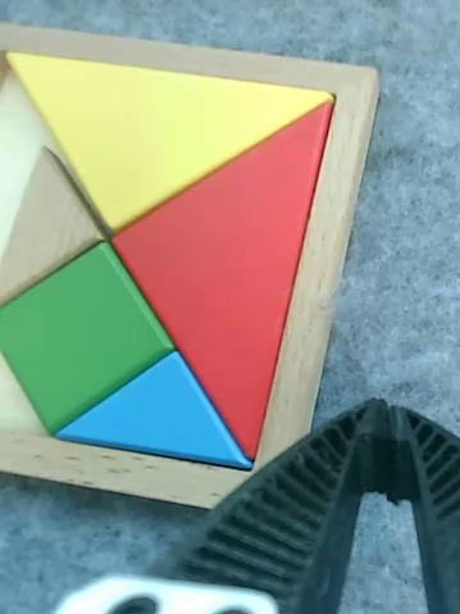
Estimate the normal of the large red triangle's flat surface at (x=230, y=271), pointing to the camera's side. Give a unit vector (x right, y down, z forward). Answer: (-0.32, -0.24, -0.92)
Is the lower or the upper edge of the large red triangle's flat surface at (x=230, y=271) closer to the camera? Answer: Lower.
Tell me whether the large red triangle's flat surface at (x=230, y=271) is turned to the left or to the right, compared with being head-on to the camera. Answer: Left.
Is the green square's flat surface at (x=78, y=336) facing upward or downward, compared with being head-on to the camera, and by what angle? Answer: Up by 14°.
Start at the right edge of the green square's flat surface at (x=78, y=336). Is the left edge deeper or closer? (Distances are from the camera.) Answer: Deeper.
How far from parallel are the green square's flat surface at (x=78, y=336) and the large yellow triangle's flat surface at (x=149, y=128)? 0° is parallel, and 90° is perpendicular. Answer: 2°.
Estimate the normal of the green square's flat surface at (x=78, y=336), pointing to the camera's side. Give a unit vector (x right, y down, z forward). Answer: (-0.34, -0.24, -0.91)
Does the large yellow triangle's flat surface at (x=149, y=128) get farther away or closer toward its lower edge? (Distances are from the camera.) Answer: Closer.
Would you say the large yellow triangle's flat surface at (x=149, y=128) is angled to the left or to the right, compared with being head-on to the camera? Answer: Left.
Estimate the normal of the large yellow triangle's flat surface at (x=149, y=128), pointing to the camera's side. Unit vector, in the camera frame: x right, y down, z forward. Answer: (-0.32, -0.27, -0.91)
